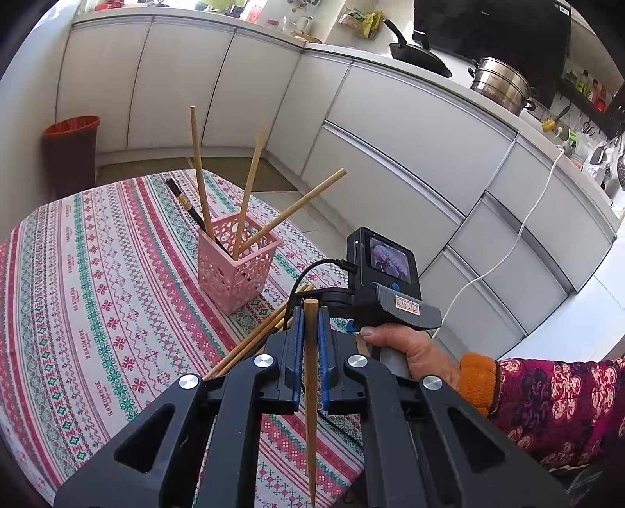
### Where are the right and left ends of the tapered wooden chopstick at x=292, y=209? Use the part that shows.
x=345, y=170 and x=240, y=250

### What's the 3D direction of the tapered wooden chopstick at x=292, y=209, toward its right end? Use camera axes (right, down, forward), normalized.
[0.80, -0.55, -0.24]

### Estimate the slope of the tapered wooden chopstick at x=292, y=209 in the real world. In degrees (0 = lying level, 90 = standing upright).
56°

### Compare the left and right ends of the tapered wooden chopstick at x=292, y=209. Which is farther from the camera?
left

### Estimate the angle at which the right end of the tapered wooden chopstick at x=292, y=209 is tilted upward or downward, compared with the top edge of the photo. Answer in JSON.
{"direction": "up", "degrees": 37}

